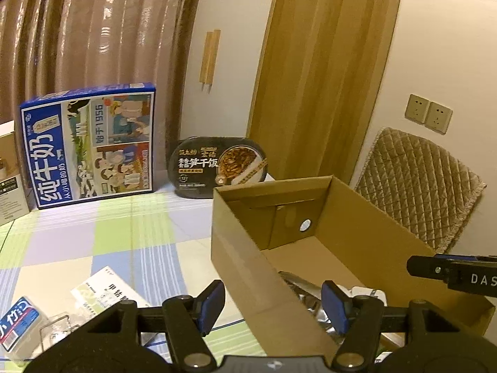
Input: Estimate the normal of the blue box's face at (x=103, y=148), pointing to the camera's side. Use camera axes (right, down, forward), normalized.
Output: (0.42, 0.48, -0.77)
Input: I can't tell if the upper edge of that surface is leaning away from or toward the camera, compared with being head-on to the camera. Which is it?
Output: toward
